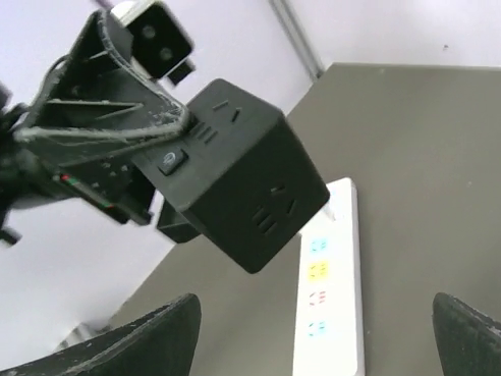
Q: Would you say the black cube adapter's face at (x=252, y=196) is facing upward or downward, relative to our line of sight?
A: Down.
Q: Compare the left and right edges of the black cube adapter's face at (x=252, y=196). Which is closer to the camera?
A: Left.
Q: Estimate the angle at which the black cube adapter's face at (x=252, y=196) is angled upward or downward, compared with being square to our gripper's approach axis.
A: Up by 10 degrees.
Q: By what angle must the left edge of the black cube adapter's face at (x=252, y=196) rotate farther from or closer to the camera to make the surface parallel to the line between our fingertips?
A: Turn it farther from the camera by 40 degrees.
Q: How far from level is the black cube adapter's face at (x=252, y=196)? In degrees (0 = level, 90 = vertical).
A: 82 degrees.
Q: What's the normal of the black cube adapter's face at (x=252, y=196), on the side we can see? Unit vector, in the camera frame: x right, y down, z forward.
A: (0.53, 0.40, -0.75)
